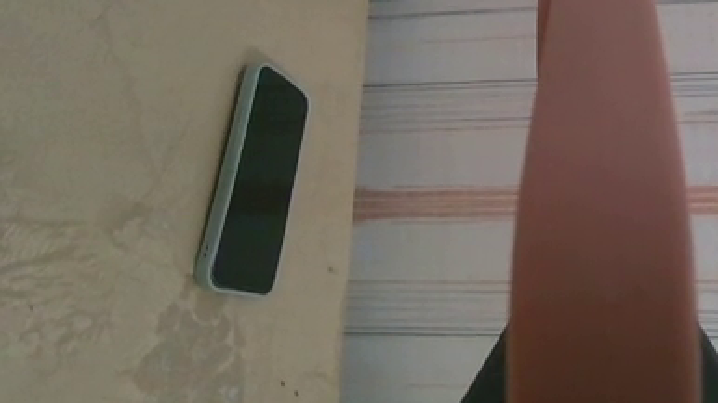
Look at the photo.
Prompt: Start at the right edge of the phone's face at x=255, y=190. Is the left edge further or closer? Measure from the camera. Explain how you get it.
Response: Normal (right, down, forward): (0.89, 0.02, -0.45)
Result: Closer.

